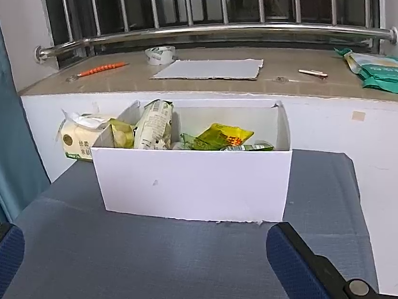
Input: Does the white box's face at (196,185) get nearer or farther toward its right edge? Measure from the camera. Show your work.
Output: Normal (right, down, forward): (-0.15, 0.50, -0.85)
Result: nearer
